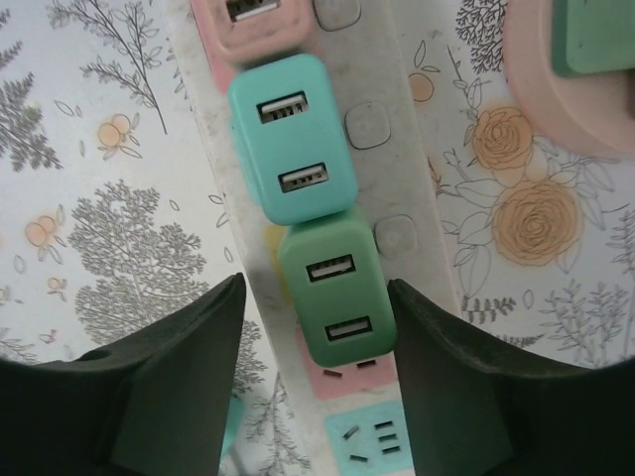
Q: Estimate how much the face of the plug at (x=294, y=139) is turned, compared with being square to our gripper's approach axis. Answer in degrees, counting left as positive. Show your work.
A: Normal (right, down, forward): (-0.03, 0.19, -0.98)
Fingers: (0.01, -0.77, 0.64)
Result: 1
